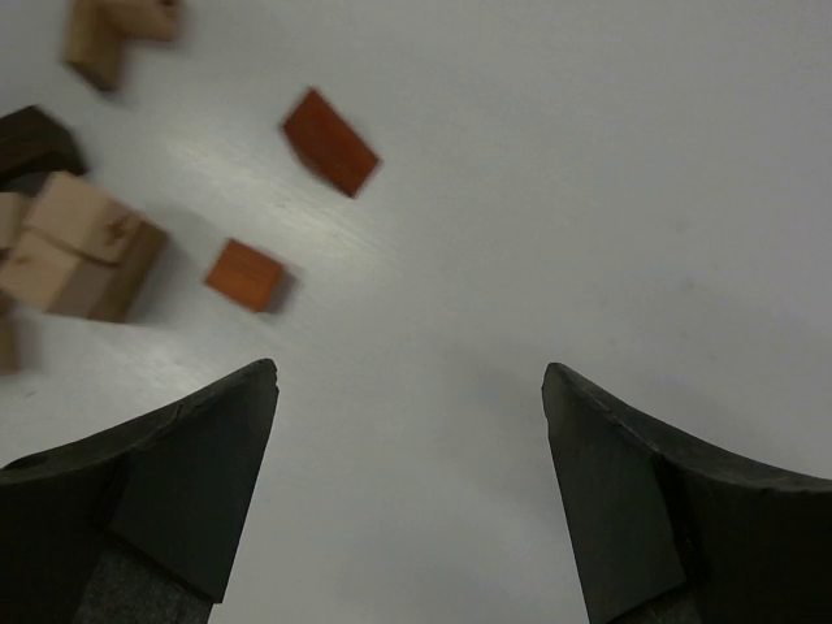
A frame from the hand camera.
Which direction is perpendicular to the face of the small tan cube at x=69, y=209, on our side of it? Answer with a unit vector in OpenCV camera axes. [0.03, -0.14, -0.99]
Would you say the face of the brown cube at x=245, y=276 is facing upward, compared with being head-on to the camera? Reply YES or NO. YES
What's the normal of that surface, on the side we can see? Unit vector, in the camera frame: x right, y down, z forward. [-0.01, -0.12, -0.99]
